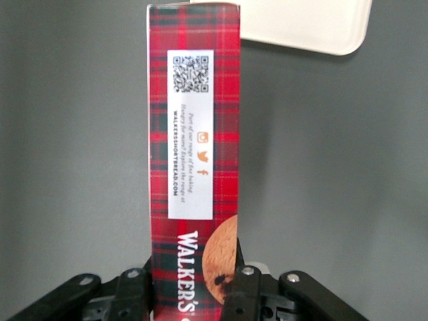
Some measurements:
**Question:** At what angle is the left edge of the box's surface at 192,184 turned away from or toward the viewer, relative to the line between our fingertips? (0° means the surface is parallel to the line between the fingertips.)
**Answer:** Away from the viewer by 1°

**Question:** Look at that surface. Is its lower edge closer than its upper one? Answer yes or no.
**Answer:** No

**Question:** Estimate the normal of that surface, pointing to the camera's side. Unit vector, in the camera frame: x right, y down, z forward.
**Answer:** (-0.03, 0.07, -1.00)

